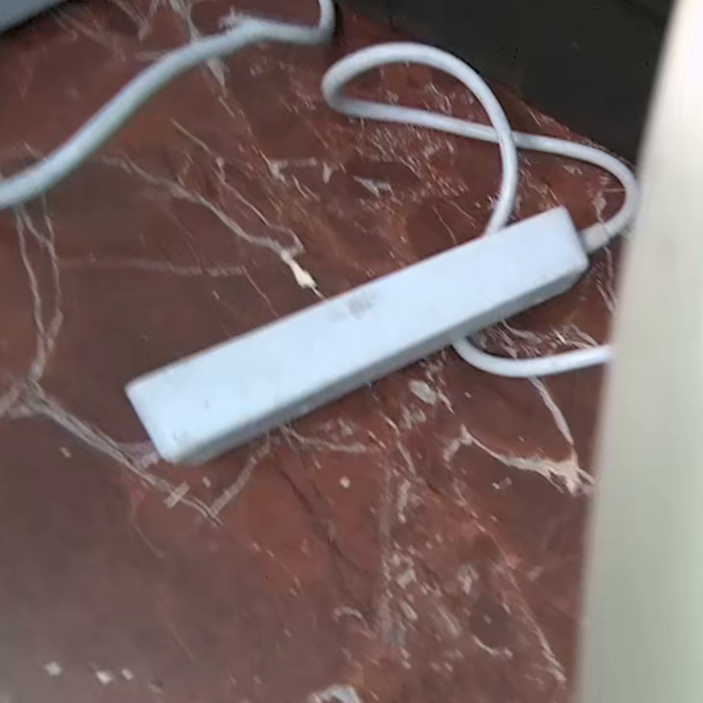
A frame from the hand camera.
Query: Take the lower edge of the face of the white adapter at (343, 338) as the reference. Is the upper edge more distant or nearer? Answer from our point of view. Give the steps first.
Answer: Normal (right, down, forward): x=-0.04, y=-0.18, z=-0.98
Result: More distant.
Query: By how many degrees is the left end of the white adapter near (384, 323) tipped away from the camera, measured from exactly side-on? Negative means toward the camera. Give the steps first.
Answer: Ends: left (148, 435); right (577, 232)
Axis, right to left (right, down, forward): x=-0.90, y=0.44, z=-0.05
Result: -6
